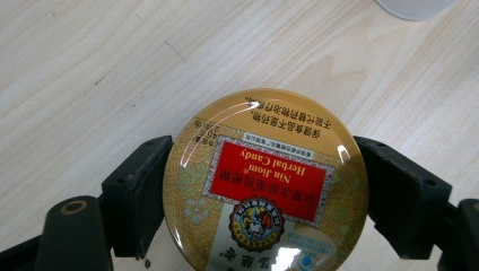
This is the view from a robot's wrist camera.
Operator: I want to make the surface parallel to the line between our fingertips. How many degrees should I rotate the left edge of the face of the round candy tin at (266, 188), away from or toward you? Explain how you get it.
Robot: Normal (right, down, forward): [-0.01, -0.10, -1.00]
Line between the fingertips: [1.00, 0.00, 0.00]
Result: 0 deg
